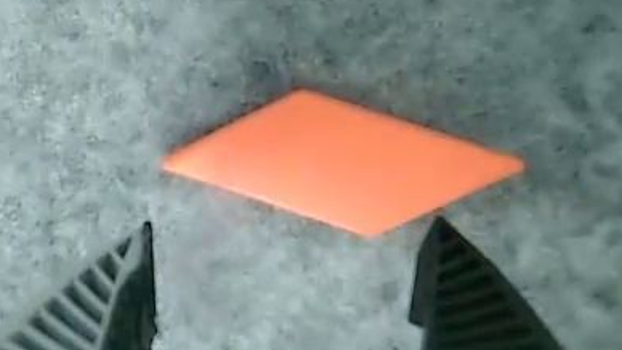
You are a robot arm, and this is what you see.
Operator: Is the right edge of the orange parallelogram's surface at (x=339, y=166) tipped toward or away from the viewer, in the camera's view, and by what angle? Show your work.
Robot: Normal (right, down, forward): (0.02, 0.24, -0.97)
Result: away by 4 deg
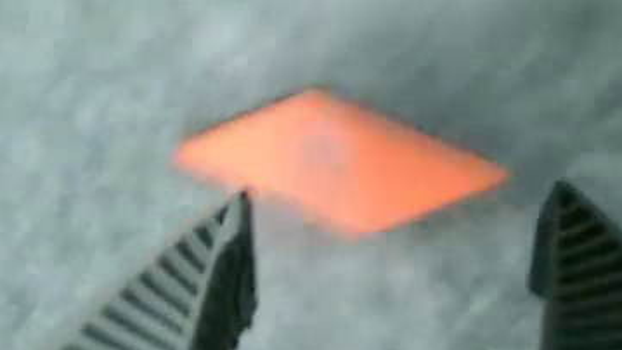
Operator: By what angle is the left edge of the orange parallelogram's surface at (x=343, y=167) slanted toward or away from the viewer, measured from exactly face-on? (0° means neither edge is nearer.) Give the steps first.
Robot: Normal (right, down, forward): (-0.10, 0.07, -0.99)
Result: away by 3 deg
